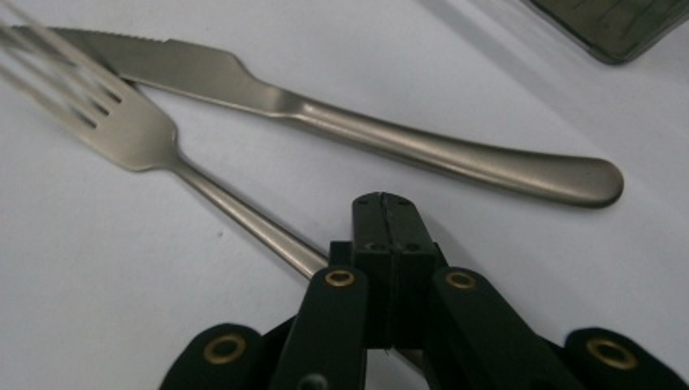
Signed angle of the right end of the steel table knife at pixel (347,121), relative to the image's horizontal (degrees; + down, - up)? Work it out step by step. Ends: right (614,207); left (56,28)
Result: 18
